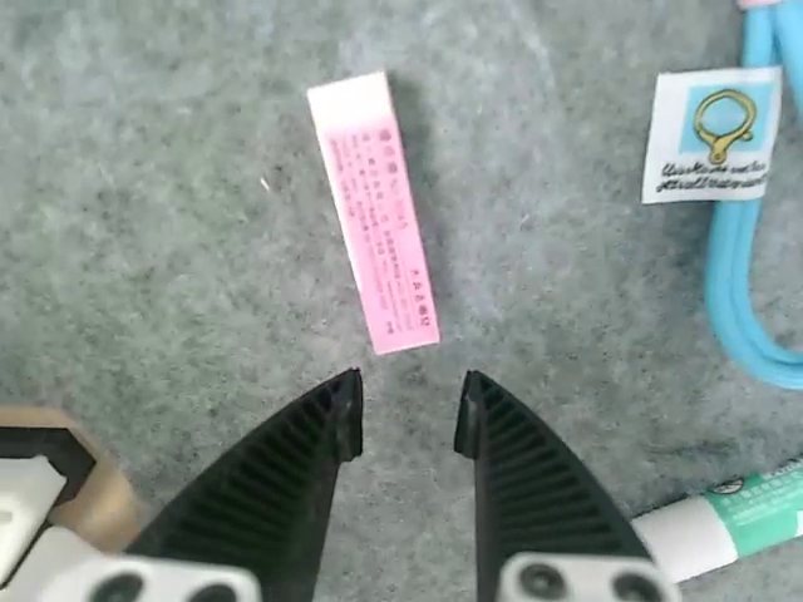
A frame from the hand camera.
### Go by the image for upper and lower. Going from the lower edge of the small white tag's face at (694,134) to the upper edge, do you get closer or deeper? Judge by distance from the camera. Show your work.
Normal (right, down, forward): (0.02, 0.41, -0.91)
Result: Closer.

